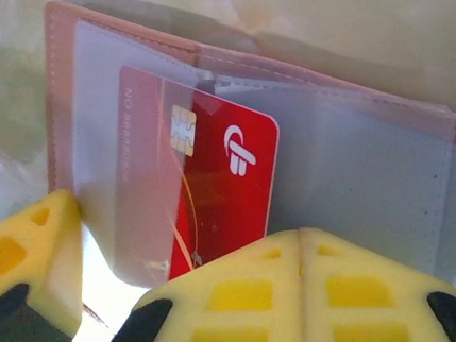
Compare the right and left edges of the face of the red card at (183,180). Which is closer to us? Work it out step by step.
Normal (right, down, forward): (-0.57, 0.30, -0.76)
Result: Right.

